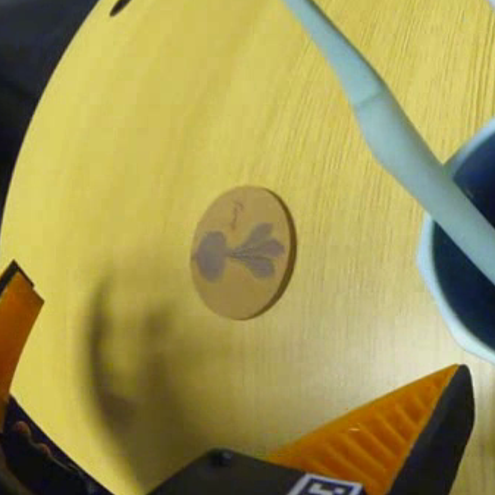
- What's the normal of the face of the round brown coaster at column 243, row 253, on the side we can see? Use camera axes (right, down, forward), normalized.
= [-0.66, -0.18, -0.73]
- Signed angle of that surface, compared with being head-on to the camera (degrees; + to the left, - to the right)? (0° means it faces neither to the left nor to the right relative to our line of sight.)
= 43
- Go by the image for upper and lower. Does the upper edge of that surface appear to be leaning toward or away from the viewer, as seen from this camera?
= away
